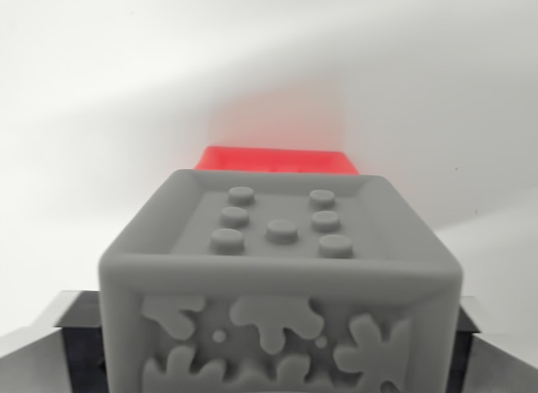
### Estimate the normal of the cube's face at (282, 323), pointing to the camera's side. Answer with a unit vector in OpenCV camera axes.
x=-0.01, y=0.28, z=-0.96

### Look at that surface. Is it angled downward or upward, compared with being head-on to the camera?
Down

